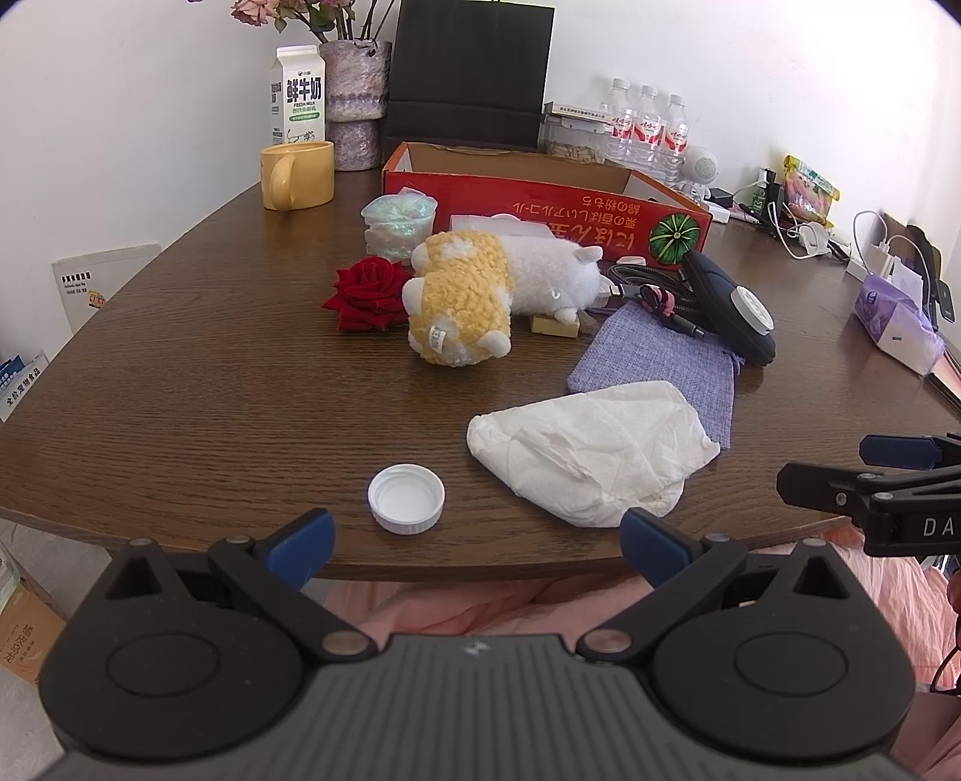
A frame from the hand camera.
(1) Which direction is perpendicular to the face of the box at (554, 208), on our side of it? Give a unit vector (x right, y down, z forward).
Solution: [0.09, 0.65, -0.76]
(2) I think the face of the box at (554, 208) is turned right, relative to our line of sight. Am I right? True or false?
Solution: true
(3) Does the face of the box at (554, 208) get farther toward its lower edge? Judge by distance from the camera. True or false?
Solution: true
